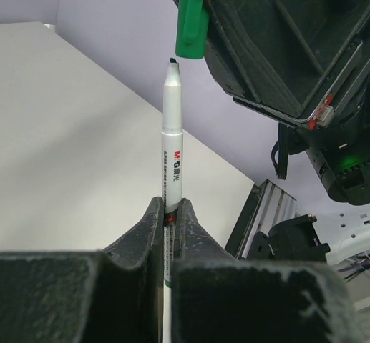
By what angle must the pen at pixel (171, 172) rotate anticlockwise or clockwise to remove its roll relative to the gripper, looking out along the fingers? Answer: turn it 3° anticlockwise
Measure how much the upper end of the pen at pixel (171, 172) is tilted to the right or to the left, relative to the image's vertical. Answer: 1° right
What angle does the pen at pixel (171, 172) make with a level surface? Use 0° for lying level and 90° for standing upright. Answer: 58°
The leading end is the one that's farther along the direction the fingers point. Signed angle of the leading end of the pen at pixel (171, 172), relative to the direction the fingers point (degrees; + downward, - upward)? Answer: -62
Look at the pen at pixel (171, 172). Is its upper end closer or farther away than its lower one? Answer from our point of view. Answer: closer
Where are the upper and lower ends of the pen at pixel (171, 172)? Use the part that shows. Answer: (174, 58) and (168, 286)
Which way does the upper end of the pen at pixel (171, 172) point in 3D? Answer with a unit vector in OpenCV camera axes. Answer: x=0.04, y=-0.93, z=-0.37
